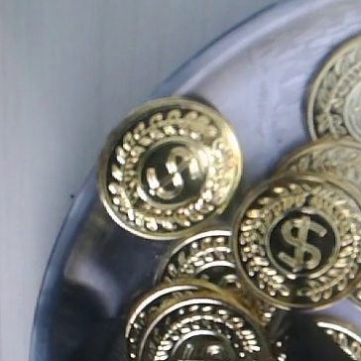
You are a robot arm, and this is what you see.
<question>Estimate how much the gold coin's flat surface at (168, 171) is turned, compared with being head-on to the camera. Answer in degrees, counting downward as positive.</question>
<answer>17</answer>
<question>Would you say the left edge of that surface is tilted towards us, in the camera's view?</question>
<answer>yes</answer>
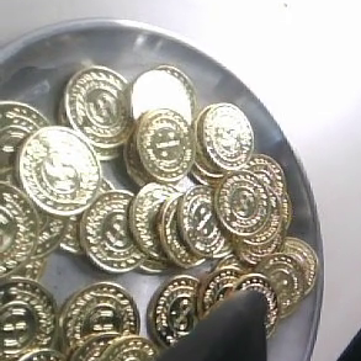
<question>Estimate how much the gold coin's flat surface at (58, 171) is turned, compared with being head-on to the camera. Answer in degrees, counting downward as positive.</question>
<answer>-12</answer>
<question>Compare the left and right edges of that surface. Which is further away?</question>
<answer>right</answer>
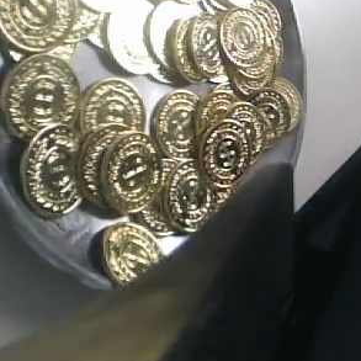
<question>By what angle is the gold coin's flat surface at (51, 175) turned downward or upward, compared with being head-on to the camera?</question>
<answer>5° up</answer>
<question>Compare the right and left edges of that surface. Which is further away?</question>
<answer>right</answer>
